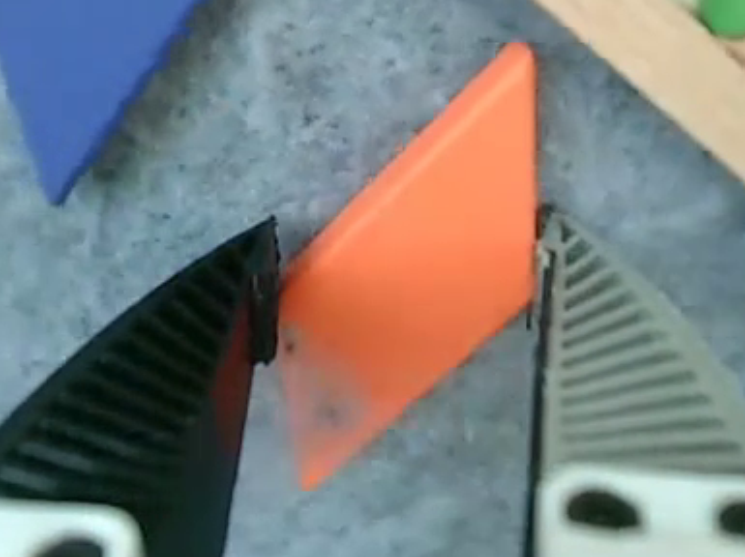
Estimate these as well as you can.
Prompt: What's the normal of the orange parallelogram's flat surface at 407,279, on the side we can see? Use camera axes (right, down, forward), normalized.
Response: [0.00, 0.58, -0.82]

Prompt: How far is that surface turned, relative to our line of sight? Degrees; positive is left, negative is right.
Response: -3

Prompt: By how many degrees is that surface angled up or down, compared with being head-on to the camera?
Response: down by 35 degrees

